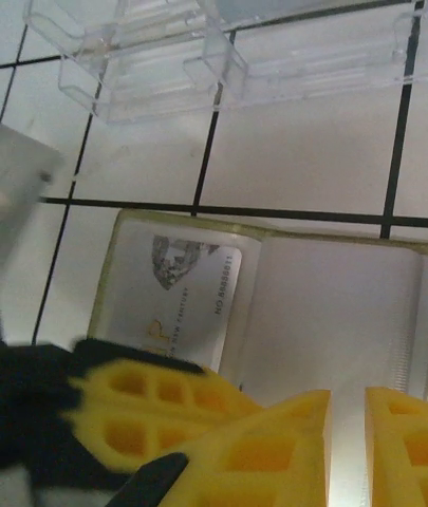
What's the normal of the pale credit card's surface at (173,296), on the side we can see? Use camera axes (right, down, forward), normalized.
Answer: x=-0.61, y=-0.23, z=-0.76
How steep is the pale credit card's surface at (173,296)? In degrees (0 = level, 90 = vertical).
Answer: 3°
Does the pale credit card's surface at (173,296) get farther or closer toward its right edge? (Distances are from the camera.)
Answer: closer
